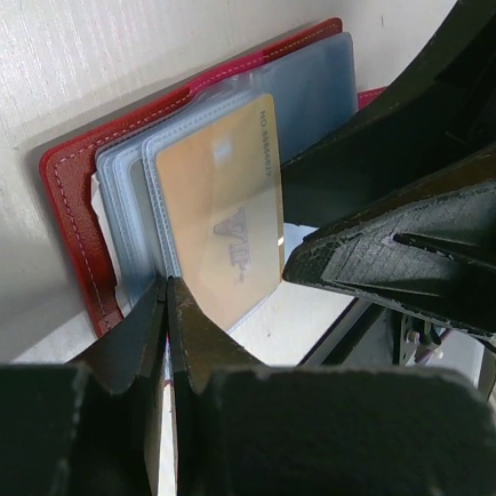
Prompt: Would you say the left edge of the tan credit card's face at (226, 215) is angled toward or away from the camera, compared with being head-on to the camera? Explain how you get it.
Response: Normal (right, down, forward): [0.78, 0.26, -0.57]
Result: Toward the camera

